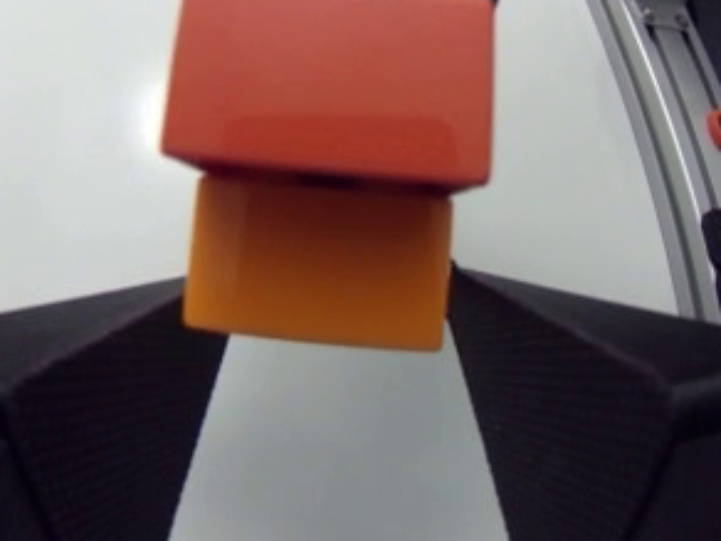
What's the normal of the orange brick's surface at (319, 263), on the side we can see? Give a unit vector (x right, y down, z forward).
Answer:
[0.03, 0.14, -0.99]
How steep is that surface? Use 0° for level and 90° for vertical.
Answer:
25 degrees
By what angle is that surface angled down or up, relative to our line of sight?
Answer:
7 degrees down
